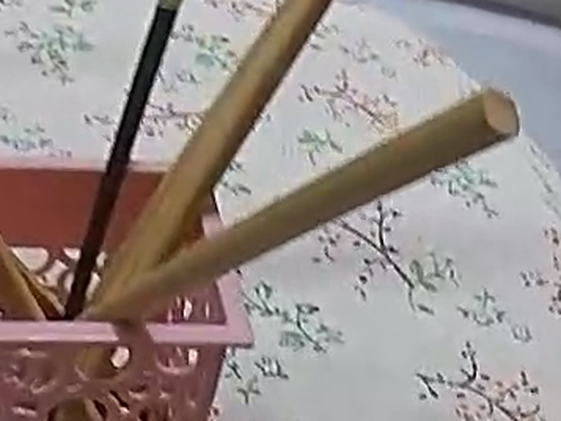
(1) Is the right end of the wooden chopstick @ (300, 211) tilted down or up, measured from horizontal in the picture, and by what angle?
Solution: 27 degrees up
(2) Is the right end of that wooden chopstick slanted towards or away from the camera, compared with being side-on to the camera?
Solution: towards the camera
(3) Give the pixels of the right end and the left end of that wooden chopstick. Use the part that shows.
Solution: (513, 106) and (90, 324)
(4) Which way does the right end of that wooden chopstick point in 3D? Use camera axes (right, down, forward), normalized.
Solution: (0.61, -0.34, -0.71)
